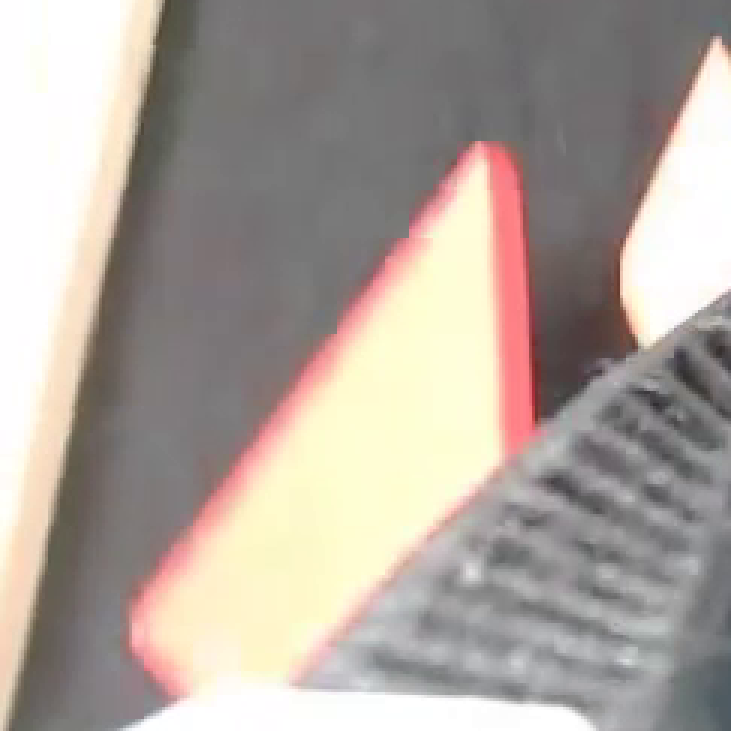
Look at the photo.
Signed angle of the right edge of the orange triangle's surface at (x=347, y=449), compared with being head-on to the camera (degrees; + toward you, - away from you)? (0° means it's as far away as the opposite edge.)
23
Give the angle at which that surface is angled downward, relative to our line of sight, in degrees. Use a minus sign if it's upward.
-13
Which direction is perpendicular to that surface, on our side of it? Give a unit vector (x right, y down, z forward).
(-0.37, -0.26, -0.89)
